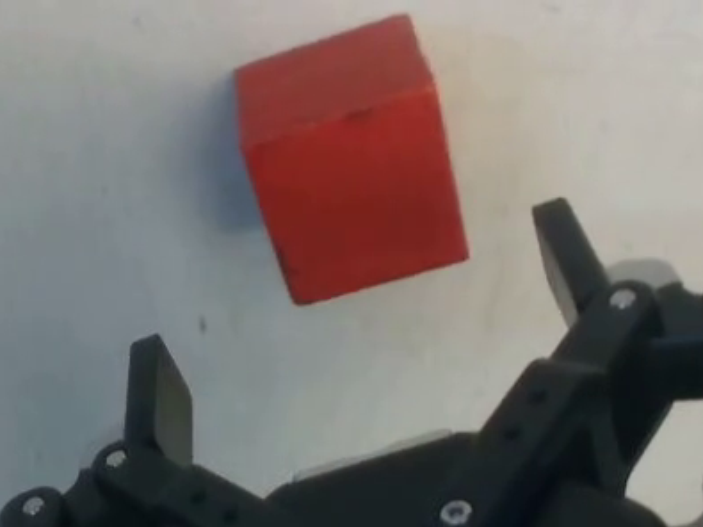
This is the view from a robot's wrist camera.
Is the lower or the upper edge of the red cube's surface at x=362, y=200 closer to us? upper
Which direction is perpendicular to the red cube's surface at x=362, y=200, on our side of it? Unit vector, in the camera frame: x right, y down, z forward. (0.09, 0.49, -0.87)
